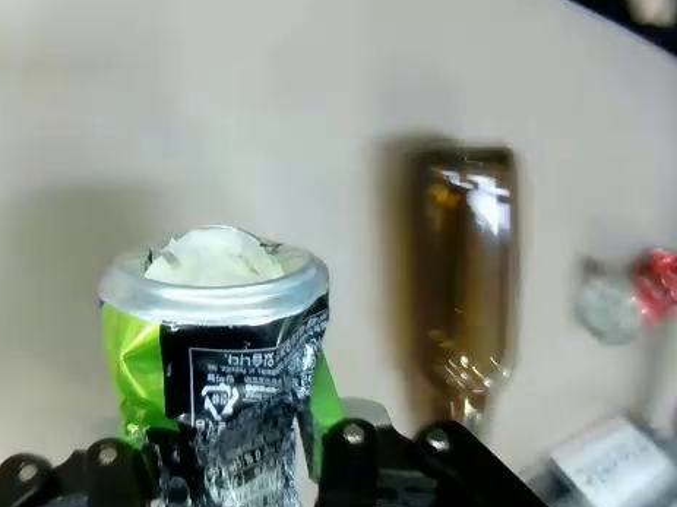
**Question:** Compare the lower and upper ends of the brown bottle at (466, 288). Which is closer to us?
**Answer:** upper

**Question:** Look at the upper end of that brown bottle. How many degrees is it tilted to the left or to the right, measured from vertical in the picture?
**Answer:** left by 1°

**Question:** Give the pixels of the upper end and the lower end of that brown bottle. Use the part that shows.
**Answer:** (457, 146) and (462, 429)

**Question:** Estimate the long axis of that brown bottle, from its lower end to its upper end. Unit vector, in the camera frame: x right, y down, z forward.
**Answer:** (-0.12, -0.94, -0.33)

